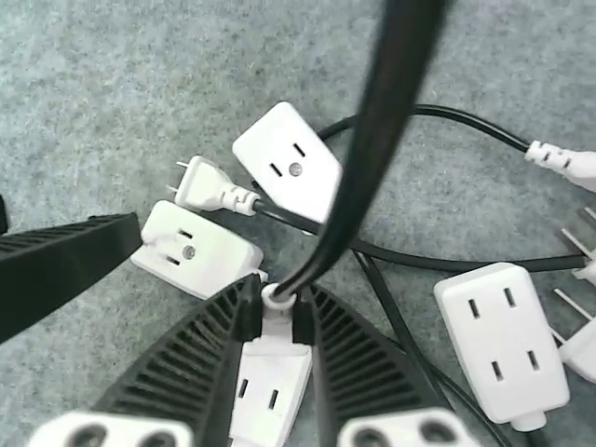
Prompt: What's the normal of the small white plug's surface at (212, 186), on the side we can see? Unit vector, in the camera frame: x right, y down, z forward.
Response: x=-0.44, y=-0.23, z=-0.87

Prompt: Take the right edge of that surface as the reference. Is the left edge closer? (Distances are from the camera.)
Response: No

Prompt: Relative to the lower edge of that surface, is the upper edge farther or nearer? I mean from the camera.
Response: Farther

